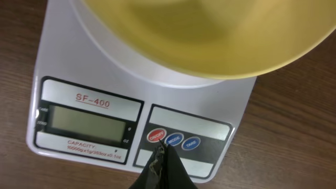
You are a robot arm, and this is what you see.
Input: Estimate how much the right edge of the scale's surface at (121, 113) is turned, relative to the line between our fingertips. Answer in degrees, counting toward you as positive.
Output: -7
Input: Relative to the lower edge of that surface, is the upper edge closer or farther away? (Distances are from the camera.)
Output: closer
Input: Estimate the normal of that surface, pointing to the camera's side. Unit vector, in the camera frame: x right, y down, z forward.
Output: x=0.12, y=0.27, z=-0.96
